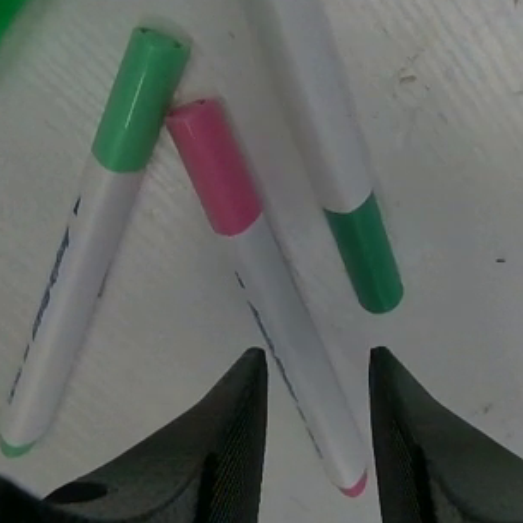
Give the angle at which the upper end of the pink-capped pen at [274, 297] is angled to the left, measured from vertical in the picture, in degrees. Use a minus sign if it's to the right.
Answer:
24
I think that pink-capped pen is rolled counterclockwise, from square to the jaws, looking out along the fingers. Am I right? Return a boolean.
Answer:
true
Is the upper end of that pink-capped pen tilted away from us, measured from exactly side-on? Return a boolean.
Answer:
false
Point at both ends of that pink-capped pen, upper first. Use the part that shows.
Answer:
[189, 103] and [360, 493]
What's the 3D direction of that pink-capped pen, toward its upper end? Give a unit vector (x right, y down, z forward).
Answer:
[-0.35, -0.81, -0.47]
